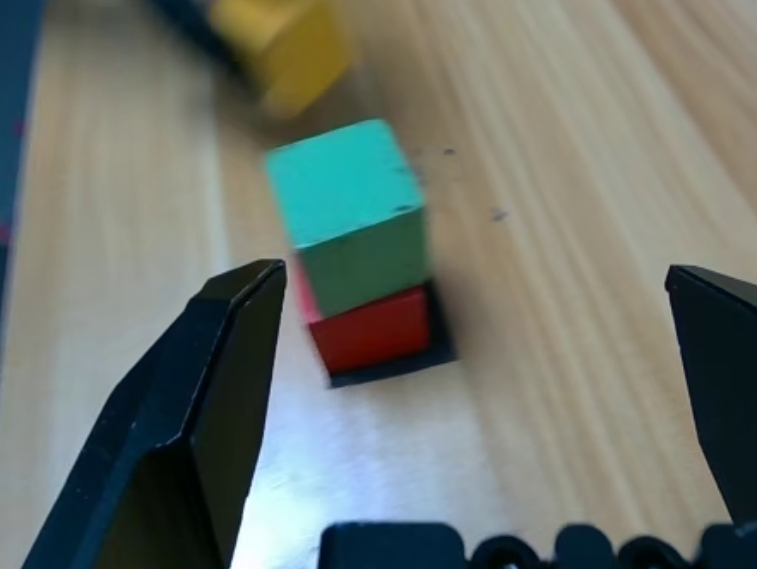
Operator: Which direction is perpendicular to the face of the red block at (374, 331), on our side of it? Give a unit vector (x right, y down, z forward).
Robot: [0.22, 0.79, -0.58]
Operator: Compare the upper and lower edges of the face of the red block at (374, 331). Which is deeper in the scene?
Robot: Lower
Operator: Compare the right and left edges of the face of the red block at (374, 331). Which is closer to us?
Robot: Left
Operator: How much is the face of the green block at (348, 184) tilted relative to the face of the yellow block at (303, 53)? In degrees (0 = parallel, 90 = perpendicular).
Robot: 86°
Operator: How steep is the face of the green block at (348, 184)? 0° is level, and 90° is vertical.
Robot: 2°
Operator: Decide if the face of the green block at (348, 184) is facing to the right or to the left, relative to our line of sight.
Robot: Left
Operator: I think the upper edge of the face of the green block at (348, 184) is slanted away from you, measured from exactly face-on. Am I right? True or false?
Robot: True
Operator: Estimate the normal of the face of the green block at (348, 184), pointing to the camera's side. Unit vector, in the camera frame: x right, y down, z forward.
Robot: [-0.14, -0.55, -0.82]
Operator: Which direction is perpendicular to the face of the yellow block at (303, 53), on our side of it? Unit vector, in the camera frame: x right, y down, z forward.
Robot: [0.72, 0.47, -0.52]
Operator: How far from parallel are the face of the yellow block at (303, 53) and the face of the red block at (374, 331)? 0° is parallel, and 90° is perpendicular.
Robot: 34°
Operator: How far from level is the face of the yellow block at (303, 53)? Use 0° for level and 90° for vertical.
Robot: 85°
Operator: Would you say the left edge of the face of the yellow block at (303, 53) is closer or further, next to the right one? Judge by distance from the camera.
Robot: Closer
